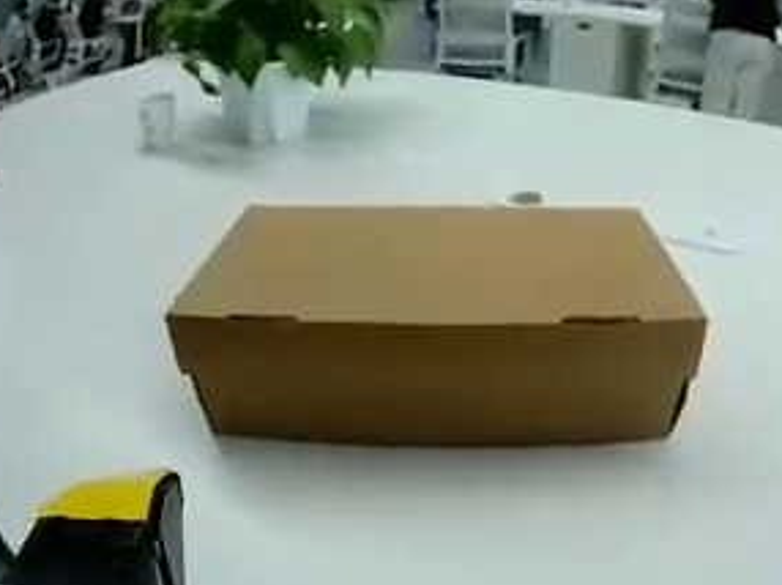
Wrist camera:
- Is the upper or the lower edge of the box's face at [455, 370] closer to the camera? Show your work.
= Normal (right, down, forward): x=-0.11, y=0.56, z=-0.82
Result: Upper.
